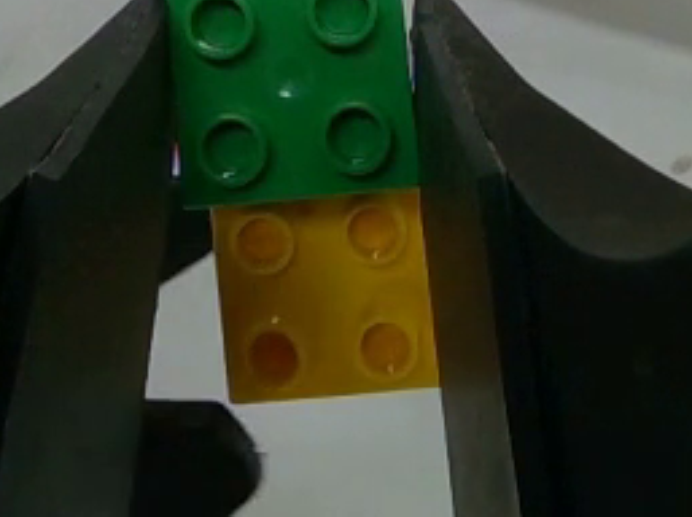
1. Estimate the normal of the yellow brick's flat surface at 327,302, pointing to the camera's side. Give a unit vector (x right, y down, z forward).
(-0.01, 0.46, -0.89)
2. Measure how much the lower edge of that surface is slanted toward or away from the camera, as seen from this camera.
Away by 29 deg.
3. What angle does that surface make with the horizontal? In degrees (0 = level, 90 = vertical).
38 deg.
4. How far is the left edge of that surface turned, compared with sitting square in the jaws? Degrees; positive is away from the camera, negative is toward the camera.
1
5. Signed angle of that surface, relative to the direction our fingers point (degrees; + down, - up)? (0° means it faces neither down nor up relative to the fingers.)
-43
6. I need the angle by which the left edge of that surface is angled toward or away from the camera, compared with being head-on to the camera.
Away by 2 deg.
